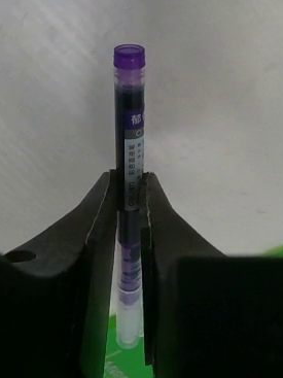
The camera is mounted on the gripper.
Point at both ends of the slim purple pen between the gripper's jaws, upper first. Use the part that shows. (128, 44) and (130, 347)
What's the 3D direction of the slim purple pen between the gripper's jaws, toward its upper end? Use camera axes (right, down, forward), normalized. (0.01, -0.82, -0.57)
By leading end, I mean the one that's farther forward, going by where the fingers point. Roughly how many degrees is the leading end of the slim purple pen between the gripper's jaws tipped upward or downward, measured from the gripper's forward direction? 66 deg upward
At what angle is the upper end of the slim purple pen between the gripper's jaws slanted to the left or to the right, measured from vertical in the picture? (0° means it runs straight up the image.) 0 deg
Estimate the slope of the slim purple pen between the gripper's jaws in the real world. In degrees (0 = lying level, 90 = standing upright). 1 deg
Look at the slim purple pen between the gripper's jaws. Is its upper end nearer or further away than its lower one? nearer
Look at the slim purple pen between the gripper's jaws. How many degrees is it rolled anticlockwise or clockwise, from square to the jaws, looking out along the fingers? 0 deg
